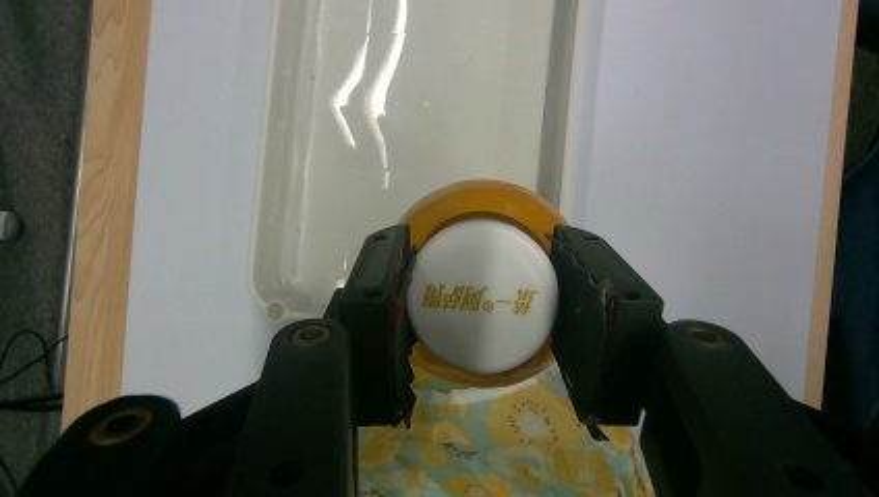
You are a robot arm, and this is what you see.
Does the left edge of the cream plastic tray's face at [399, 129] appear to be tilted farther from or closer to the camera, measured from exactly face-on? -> farther
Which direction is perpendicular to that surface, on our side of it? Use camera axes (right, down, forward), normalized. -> [-0.15, 0.00, -0.99]
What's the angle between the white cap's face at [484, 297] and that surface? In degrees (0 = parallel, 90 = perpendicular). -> 6 degrees
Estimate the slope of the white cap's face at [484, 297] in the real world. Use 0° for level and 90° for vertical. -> 6 degrees
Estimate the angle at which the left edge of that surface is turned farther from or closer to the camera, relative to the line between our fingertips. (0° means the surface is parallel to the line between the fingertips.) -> farther by 3 degrees
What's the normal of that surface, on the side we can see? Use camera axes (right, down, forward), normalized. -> [-0.06, 0.04, -1.00]
